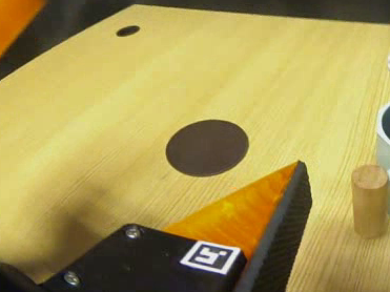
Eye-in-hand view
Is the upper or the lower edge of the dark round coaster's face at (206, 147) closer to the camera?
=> Lower.
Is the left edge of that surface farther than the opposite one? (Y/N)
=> Y
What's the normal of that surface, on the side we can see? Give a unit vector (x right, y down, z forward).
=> [-0.31, -0.68, -0.66]
